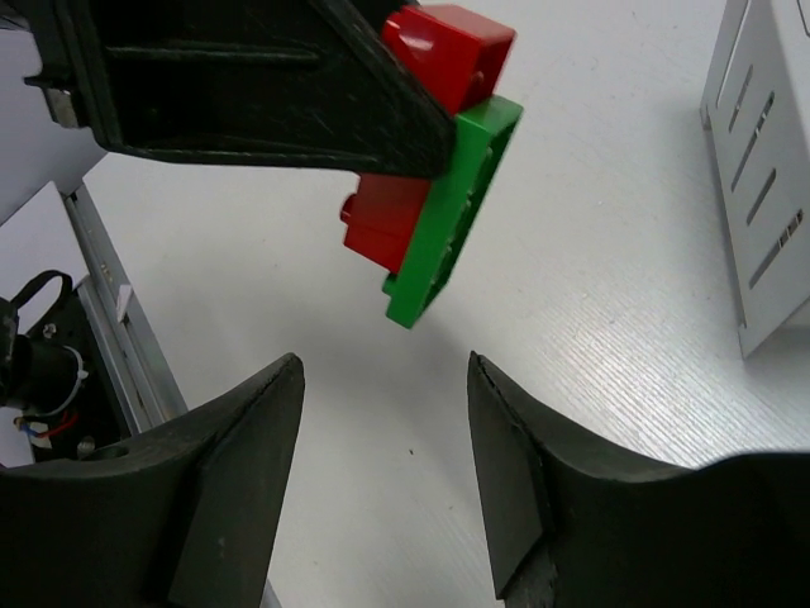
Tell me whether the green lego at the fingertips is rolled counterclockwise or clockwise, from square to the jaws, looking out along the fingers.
CW

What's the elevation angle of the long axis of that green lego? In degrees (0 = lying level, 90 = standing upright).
39 degrees

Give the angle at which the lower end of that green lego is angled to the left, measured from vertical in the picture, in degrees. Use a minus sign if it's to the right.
24

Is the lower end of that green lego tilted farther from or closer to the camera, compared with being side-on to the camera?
Farther

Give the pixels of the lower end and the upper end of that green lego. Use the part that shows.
397,323 and 501,96

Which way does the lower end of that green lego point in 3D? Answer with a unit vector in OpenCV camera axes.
(-0.34, 0.76, 0.55)

